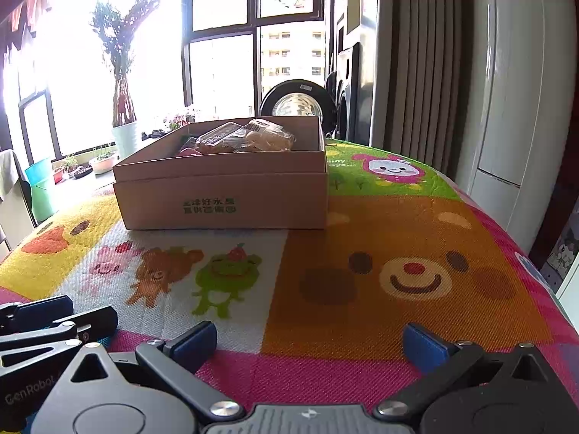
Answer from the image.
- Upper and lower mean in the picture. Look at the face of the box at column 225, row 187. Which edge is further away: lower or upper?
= Lower
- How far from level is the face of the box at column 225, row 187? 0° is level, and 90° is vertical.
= 87°
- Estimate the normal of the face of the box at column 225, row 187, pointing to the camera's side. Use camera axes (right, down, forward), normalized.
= (-0.06, 0.46, -0.89)
